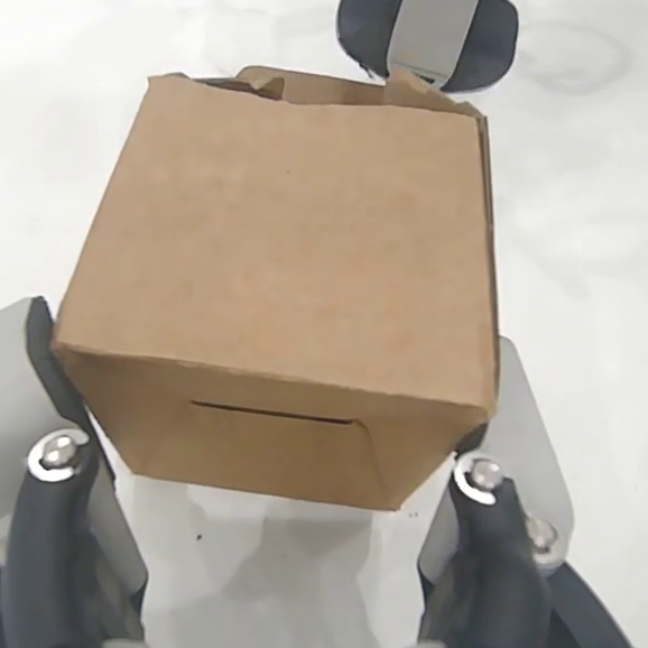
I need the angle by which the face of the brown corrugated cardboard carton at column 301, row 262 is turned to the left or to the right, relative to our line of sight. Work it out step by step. Normal (right, down, forward): (0.10, -0.54, -0.83)
Result: 5° to the right
